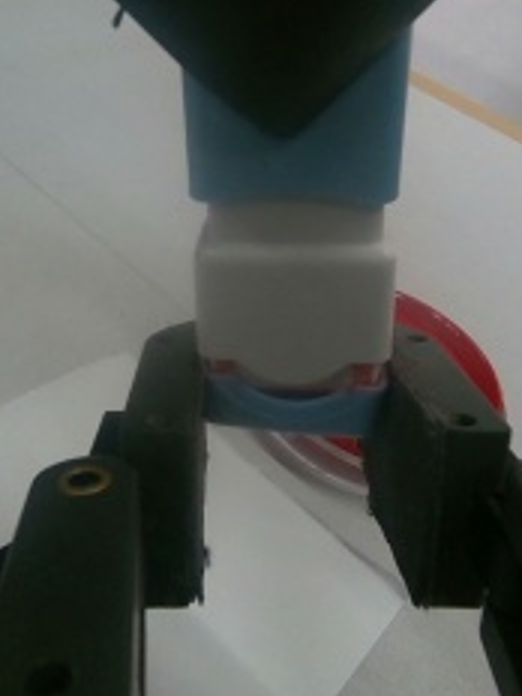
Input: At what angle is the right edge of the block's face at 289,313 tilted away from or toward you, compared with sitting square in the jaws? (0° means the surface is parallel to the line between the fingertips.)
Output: Toward me by 7 degrees.
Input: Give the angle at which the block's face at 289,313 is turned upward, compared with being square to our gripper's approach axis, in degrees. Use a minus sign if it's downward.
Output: -1
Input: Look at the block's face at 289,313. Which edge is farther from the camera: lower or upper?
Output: The lower edge.
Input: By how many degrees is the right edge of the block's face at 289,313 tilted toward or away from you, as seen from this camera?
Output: Toward me by 2 degrees.
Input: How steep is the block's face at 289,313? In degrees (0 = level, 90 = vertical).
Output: 68 degrees.
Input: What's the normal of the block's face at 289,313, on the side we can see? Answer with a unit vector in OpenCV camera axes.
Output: [-0.07, 0.34, -0.94]
